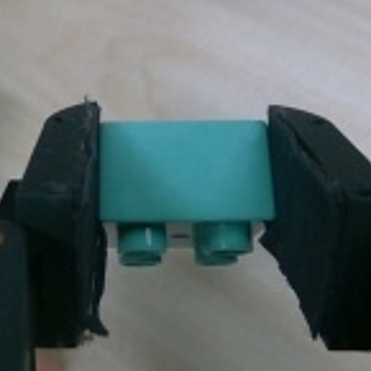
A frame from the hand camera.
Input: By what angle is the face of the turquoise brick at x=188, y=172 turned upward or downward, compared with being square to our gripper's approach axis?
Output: 41 degrees up
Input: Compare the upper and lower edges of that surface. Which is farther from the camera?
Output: Upper
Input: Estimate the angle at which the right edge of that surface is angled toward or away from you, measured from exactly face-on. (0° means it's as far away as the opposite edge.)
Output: 6 degrees away
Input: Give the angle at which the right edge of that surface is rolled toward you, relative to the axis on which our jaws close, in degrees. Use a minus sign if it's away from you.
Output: 0
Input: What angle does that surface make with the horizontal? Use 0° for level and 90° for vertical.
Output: 4 degrees
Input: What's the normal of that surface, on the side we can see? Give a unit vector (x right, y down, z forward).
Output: x=0.09, y=-0.27, z=-0.96
